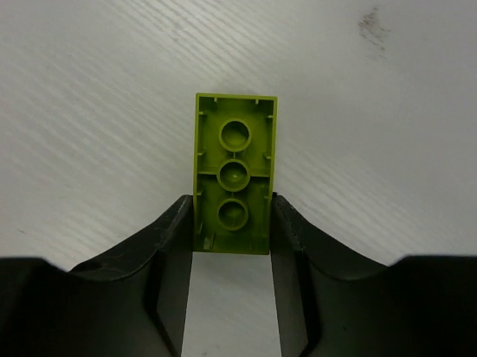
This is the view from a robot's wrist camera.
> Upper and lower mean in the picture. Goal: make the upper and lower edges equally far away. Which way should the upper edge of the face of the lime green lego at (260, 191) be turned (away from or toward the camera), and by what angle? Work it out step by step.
Normal (right, down, forward): x=0.01, y=0.09, z=-1.00
Result: turn it 7° away from the camera
